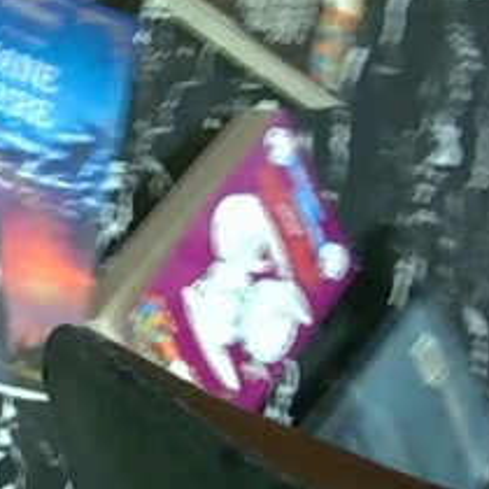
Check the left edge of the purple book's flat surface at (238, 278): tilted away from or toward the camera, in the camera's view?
toward

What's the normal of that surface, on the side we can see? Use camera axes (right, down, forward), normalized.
[0.83, 0.05, -0.55]

